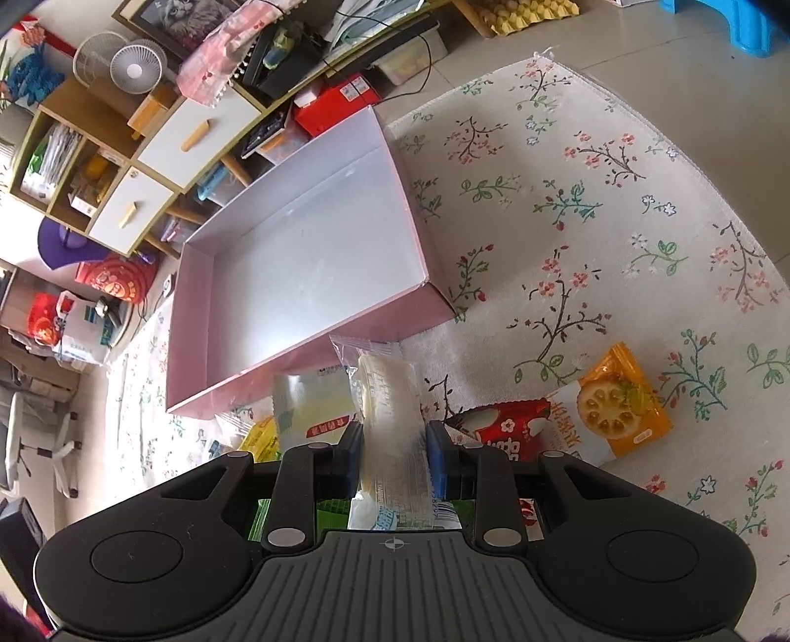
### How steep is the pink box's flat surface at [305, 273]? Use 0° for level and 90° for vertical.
2°

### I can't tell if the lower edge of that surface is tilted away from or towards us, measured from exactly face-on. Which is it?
towards

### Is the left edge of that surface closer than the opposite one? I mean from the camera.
no

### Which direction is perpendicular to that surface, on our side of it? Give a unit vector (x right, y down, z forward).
x=-0.47, y=-0.33, z=-0.82

